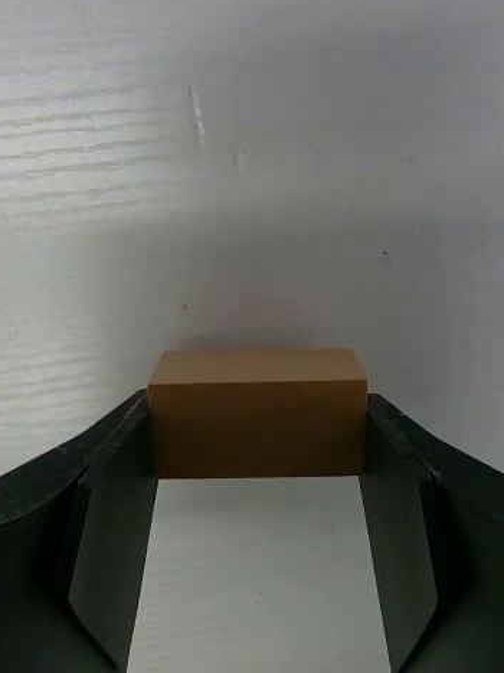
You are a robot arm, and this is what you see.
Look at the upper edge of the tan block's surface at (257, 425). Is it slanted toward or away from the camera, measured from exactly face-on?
toward the camera
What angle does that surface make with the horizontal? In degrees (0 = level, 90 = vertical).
4°
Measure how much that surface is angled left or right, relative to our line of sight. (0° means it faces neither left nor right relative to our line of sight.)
right by 3°
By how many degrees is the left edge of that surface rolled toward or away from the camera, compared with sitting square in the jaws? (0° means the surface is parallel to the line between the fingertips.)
toward the camera by 4°
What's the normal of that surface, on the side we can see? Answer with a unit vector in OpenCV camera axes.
[0.04, 0.29, -0.96]
